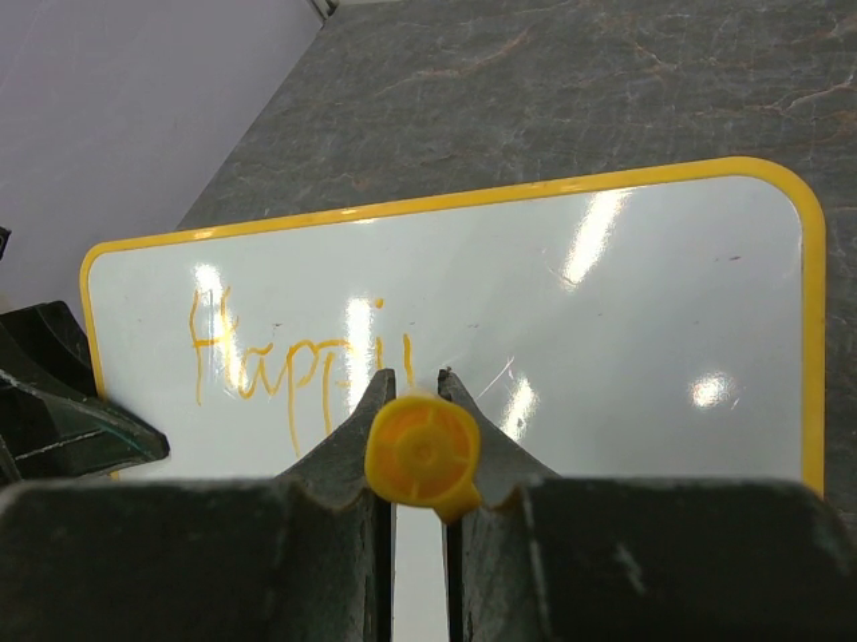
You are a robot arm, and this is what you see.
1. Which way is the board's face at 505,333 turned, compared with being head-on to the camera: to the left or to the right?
To the left.
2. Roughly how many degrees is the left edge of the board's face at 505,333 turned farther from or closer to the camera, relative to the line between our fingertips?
Farther from the camera by 25°.
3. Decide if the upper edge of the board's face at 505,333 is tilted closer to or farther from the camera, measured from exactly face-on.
Closer to the camera.
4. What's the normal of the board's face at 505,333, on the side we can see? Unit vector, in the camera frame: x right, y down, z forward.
(-0.41, 0.14, -0.90)
